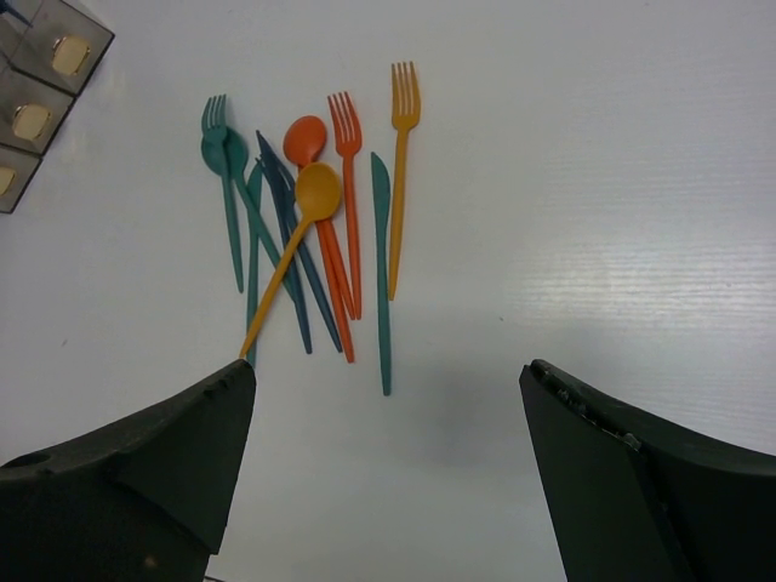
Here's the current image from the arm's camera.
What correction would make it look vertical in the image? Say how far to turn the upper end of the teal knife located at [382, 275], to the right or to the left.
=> Turn it to the right by 1 degree
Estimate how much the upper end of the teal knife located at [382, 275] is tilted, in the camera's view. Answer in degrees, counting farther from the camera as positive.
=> 6
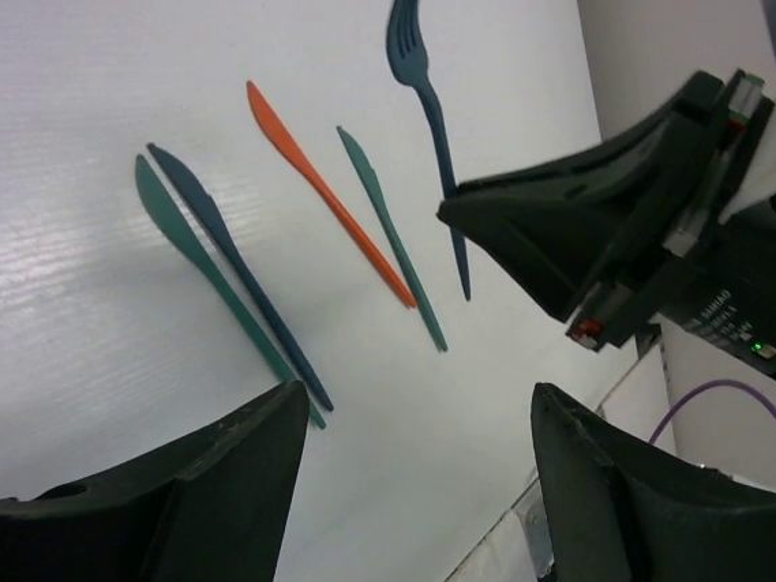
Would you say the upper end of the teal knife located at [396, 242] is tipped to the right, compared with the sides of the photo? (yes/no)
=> No
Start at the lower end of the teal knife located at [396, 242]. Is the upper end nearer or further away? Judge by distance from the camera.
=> Nearer
